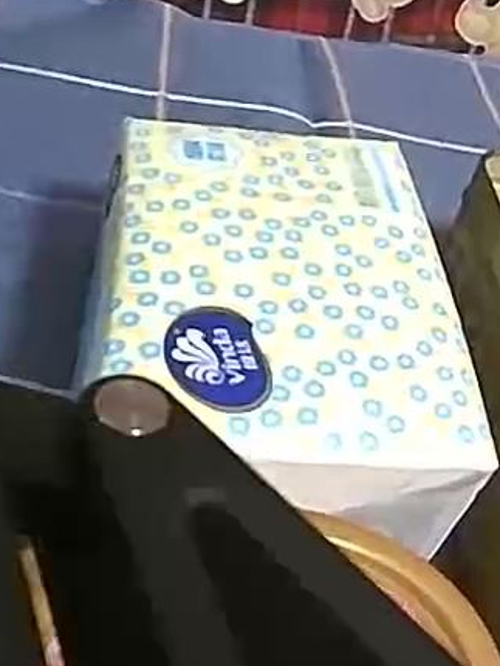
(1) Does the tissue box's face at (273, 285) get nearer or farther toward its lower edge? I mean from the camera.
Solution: nearer
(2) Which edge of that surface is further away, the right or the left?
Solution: right
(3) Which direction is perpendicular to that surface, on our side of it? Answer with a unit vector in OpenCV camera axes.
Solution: (0.26, -0.73, -0.64)
